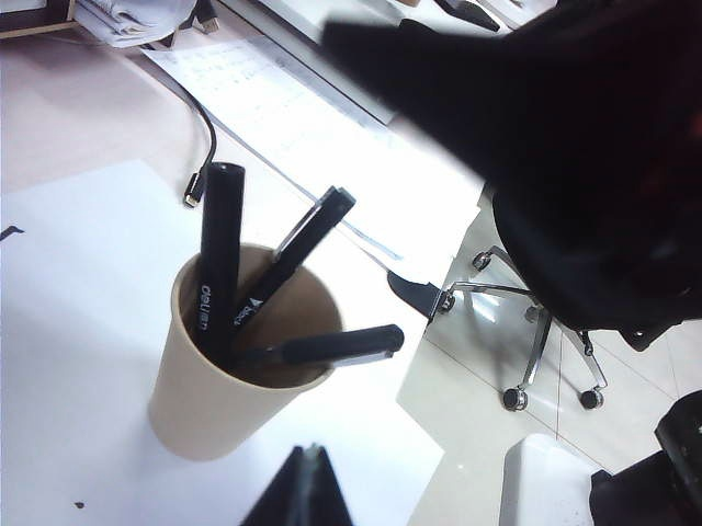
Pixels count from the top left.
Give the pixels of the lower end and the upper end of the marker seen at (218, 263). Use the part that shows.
(209, 365) and (227, 163)
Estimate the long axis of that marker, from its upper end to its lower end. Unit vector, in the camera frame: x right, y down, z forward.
[-0.17, 0.92, 0.36]
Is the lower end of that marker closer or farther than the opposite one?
farther
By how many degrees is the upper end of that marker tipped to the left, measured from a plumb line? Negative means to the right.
19
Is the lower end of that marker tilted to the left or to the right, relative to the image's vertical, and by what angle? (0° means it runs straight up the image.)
left by 5 deg
